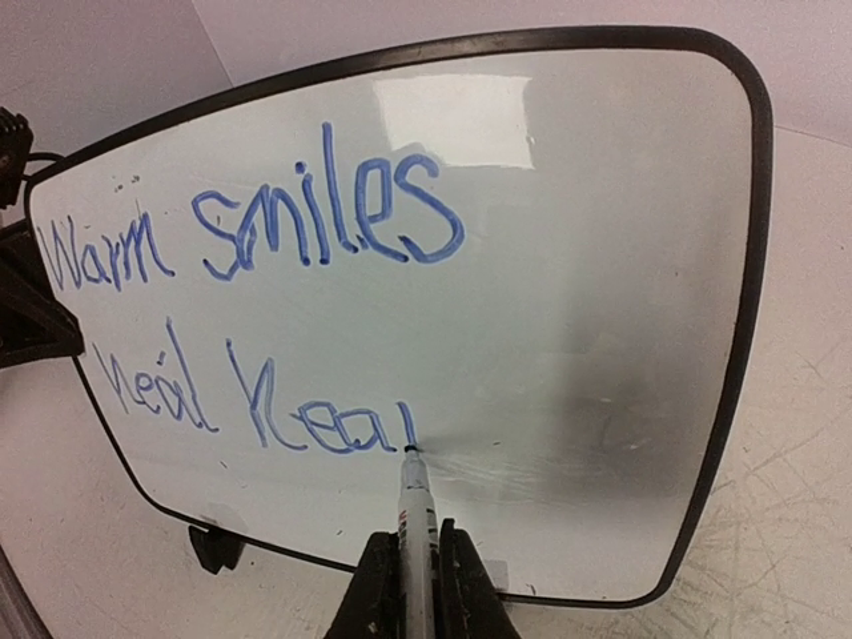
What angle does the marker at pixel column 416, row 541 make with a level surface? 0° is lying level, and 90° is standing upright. 46 deg.
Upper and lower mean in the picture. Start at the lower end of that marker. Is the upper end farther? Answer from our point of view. Yes.
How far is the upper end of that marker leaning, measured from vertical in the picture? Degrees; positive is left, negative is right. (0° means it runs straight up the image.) 2
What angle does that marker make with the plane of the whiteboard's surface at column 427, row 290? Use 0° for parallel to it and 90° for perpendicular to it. 61 deg.
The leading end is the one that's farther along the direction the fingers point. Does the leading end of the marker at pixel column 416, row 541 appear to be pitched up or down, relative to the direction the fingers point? Down.
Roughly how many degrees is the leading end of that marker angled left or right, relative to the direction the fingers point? 1 deg left.
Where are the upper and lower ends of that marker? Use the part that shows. column 413, row 445 and column 420, row 638
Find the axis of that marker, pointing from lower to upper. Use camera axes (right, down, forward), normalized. [-0.04, -0.06, 1.00]
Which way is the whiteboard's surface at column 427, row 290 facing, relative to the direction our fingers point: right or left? Left.
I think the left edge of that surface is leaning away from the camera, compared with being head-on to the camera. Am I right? Yes.
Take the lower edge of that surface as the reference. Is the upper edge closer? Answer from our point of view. Yes.
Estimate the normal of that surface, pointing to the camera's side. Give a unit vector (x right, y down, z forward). [-0.29, 0.41, -0.87]
